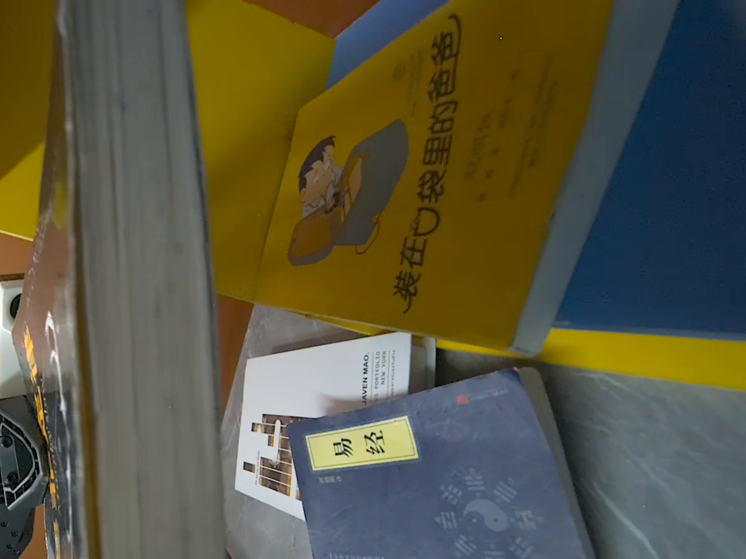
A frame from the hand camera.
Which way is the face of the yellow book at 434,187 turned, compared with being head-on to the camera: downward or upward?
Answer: upward
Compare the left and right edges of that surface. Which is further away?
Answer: the left edge
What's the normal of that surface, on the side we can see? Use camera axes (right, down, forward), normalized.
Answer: [-0.76, -0.21, -0.62]
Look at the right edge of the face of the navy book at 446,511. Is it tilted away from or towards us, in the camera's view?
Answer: towards us
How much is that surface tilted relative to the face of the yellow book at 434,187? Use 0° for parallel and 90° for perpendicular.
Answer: 15°
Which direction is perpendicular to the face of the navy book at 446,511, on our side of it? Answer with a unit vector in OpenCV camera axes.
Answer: [-0.57, -0.20, -0.80]
